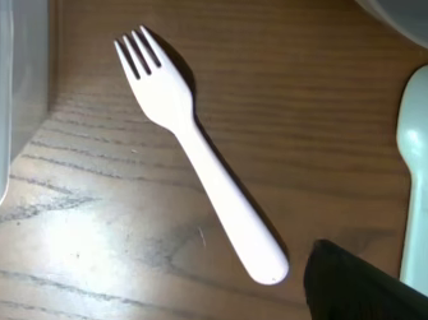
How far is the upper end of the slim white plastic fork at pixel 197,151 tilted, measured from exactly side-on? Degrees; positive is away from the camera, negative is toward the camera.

-21

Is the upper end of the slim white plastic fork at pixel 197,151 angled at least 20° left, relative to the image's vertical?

yep

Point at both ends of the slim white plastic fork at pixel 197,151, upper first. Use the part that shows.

126,34 and 277,282

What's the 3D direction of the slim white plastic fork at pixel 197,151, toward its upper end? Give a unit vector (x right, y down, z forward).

x=-0.47, y=-0.81, z=-0.35

